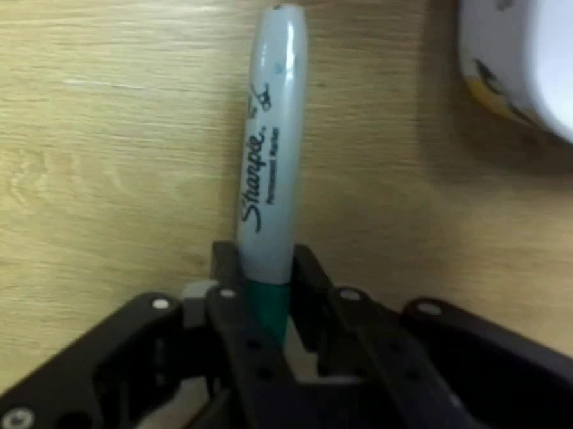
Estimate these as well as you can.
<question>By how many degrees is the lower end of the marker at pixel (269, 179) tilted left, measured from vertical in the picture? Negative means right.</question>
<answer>3</answer>
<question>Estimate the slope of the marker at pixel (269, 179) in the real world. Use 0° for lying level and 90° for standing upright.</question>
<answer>13°</answer>
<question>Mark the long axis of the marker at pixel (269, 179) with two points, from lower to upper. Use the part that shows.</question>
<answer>(262, 339) and (277, 5)</answer>
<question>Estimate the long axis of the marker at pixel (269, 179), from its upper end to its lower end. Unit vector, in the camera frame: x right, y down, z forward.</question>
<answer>[-0.04, 1.00, 0.07]</answer>
